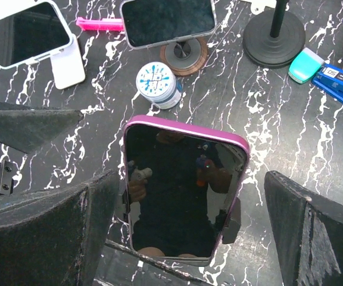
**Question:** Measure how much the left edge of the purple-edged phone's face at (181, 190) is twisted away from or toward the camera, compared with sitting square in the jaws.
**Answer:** 7° away.

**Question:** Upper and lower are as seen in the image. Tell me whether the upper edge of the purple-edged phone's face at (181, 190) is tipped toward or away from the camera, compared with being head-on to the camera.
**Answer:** Toward.

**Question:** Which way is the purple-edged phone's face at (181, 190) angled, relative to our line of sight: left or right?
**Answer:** Left.

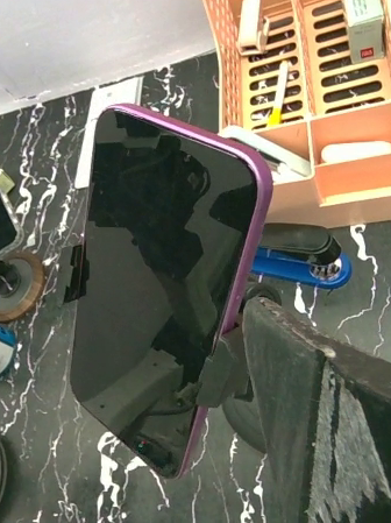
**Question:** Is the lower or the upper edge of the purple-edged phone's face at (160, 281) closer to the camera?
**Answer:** Upper.

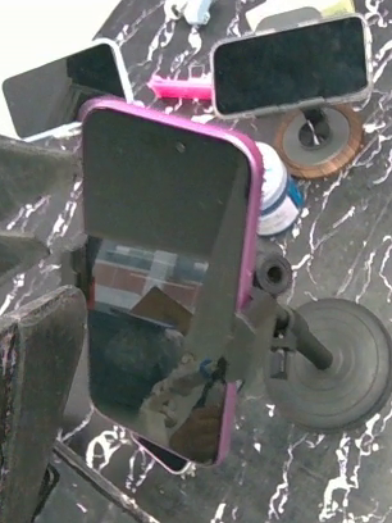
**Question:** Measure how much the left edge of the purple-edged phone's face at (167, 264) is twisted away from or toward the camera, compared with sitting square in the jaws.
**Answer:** 25° away.

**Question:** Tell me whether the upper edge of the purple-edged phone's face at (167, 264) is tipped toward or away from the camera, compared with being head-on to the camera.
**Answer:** Toward.

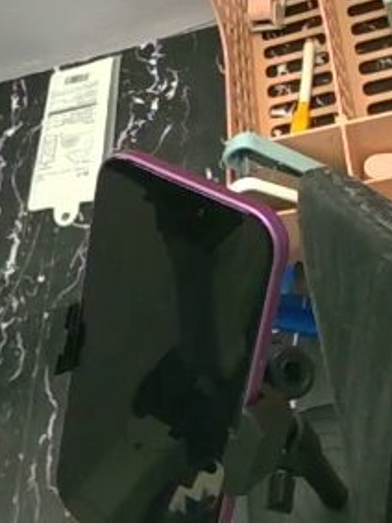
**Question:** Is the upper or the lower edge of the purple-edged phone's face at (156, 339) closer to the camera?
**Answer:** Upper.

